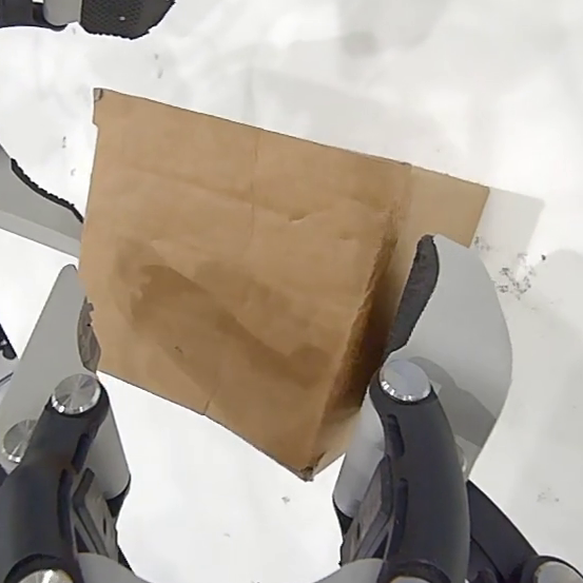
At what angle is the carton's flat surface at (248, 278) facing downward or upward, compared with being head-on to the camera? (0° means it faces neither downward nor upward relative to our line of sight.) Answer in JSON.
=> {"direction": "down", "degrees": 10}
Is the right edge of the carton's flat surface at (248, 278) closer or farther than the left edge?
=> Closer.
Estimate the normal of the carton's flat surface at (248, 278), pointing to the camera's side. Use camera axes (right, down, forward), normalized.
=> x=-0.35, y=0.17, z=-0.92
